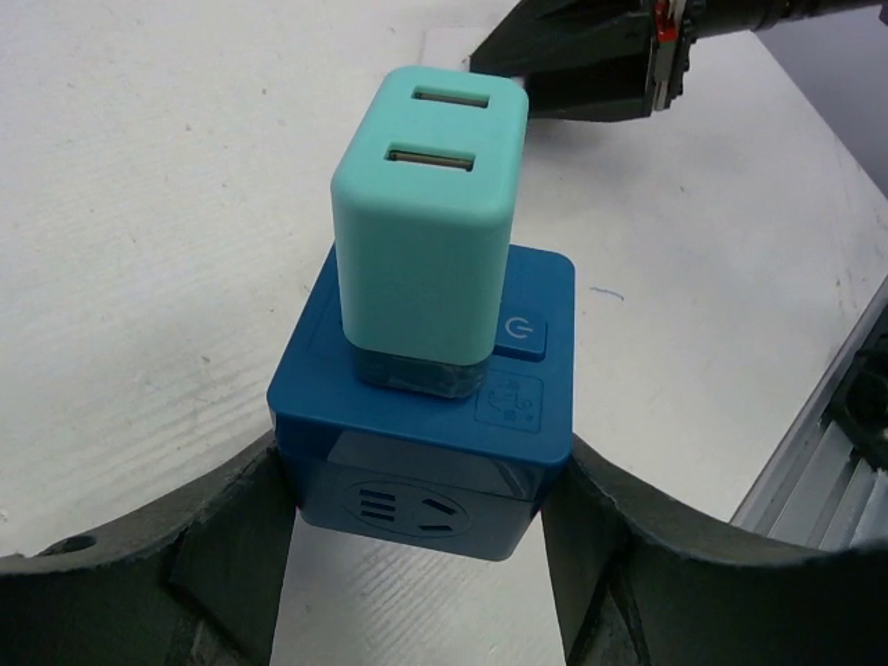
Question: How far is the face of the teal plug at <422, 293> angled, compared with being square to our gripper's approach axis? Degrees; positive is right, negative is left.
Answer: -6

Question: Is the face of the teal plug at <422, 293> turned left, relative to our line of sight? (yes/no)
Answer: Yes

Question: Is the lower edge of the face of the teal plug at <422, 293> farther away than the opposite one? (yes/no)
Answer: Yes

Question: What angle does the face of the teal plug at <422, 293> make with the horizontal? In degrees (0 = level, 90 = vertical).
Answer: 77°

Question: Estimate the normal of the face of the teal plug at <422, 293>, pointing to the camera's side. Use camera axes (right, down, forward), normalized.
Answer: x=-0.10, y=0.73, z=-0.68

